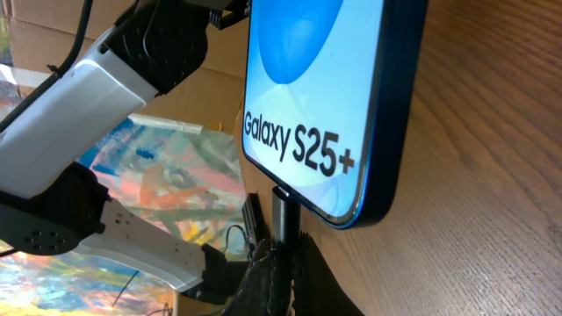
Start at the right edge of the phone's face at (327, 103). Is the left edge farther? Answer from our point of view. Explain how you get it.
Normal (right, down, forward): x=-0.90, y=-0.02, z=-0.43
Result: Yes.
